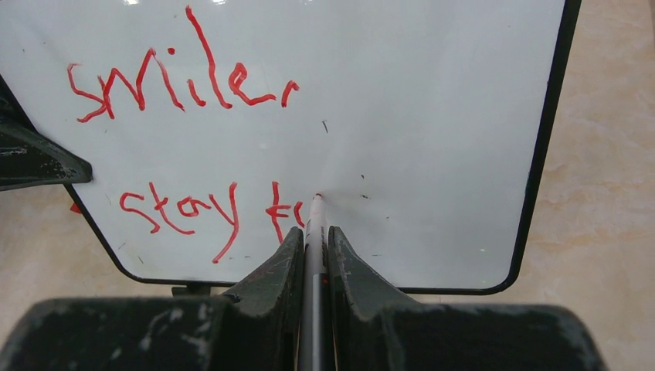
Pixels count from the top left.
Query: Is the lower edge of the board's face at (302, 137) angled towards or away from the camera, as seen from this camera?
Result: Away from the camera.
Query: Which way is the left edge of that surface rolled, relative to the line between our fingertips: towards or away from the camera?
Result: Away from the camera.
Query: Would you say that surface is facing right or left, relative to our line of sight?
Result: Left.
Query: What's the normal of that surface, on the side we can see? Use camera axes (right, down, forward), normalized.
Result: (-0.16, 0.54, -0.83)
